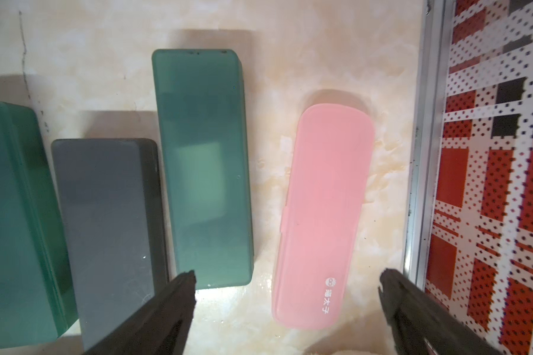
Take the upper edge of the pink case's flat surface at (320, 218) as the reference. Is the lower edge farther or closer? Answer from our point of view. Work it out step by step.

Normal (right, down, forward): [-0.01, 0.14, -0.99]
Result: Farther

